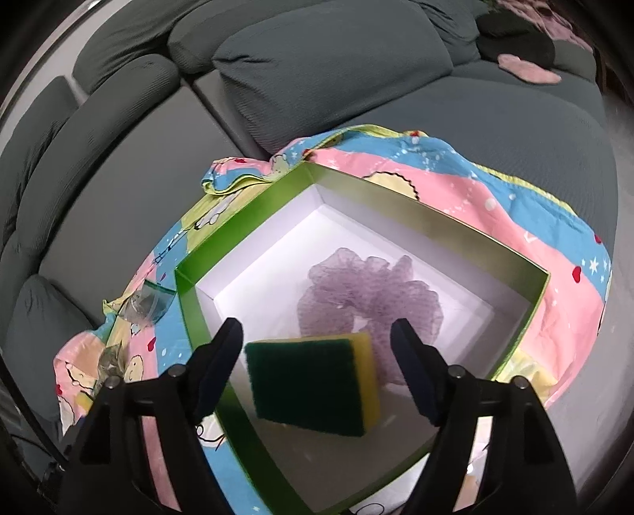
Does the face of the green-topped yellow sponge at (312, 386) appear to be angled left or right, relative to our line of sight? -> left
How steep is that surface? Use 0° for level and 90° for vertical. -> 24°
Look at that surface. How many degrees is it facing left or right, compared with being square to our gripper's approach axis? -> left by 33°
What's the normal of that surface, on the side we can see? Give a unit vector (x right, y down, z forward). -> x=-0.50, y=-0.20, z=-0.84
